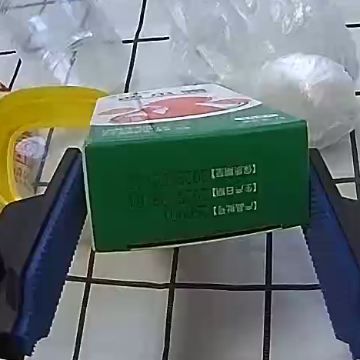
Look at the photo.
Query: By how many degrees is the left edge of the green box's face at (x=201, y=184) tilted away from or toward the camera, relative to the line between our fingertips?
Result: toward by 7°
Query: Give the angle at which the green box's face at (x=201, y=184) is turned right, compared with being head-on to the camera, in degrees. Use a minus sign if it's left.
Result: 8
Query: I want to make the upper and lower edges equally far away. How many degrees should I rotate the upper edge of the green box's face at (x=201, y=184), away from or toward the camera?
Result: turn it away from the camera by 10°
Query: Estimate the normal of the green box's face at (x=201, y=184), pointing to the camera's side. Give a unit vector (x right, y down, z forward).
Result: [0.10, 0.16, -0.98]
